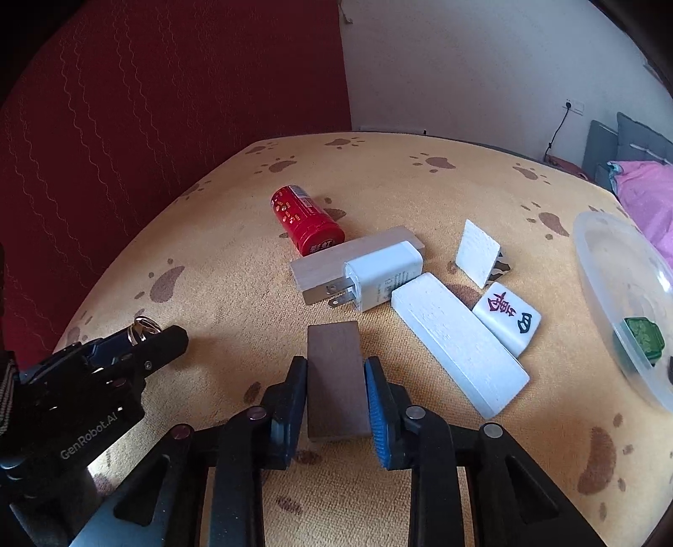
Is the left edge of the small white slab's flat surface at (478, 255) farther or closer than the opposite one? Farther
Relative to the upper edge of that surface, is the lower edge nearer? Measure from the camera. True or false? False
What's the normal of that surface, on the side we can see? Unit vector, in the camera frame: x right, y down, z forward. [-0.88, 0.42, -0.21]
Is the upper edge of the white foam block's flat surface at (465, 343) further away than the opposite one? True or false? True
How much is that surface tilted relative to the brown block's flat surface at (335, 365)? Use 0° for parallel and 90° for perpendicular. 9°
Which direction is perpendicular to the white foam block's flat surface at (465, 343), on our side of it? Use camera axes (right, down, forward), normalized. [-0.12, -0.69, -0.72]
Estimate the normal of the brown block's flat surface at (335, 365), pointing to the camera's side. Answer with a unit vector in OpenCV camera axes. [-0.05, -0.78, -0.63]
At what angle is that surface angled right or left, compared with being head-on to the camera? 4° left
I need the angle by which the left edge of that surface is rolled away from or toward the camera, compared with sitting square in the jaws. 3° away
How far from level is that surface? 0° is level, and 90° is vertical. 8°
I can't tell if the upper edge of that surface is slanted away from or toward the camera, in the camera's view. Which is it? Away
